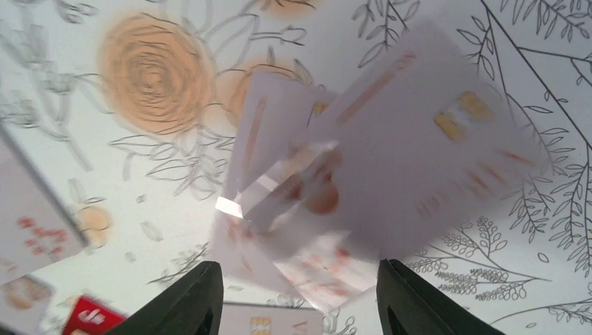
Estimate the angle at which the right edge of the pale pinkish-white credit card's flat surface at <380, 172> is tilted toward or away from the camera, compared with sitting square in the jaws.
toward by 2 degrees
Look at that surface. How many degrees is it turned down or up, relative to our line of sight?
down by 20 degrees
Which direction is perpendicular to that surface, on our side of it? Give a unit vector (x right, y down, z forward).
[-0.07, 0.31, -0.95]
